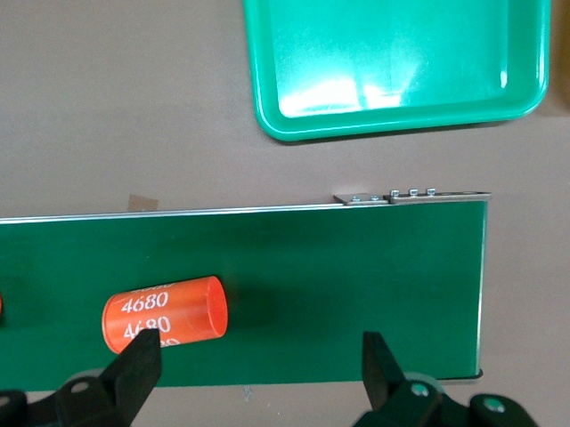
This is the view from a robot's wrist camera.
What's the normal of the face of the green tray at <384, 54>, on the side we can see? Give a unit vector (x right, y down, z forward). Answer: (-0.03, 0.15, -0.99)
